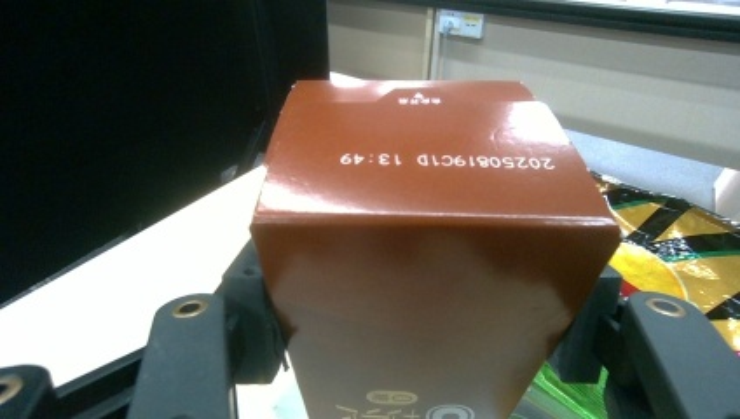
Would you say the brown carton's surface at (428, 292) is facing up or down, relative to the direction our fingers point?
down

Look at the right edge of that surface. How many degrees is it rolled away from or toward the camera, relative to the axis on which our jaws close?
toward by 1 degree

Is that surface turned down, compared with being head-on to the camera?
yes

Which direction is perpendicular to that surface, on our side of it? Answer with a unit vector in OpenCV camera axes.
[-0.02, 0.64, -0.77]

